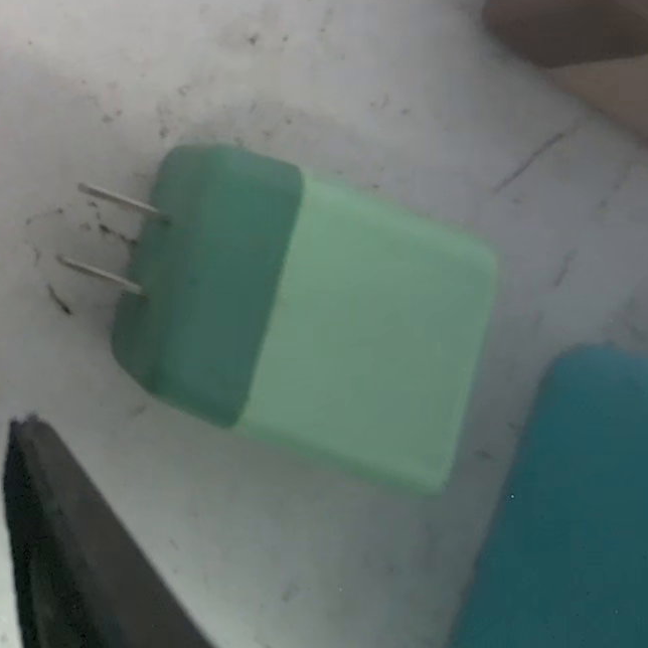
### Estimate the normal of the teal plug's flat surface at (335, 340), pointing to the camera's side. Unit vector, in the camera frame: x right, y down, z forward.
[0.50, 0.18, -0.85]

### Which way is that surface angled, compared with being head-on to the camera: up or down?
Down.

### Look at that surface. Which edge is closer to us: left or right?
Left.

